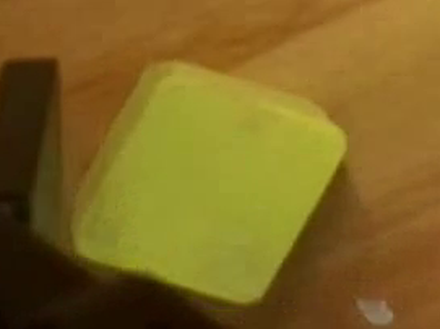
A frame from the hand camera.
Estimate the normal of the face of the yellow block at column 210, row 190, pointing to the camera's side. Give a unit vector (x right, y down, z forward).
x=0.11, y=0.15, z=-0.98
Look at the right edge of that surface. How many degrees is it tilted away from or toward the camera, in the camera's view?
6 deg away.
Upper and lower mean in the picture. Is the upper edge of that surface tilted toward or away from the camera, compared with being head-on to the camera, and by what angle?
10 deg toward.
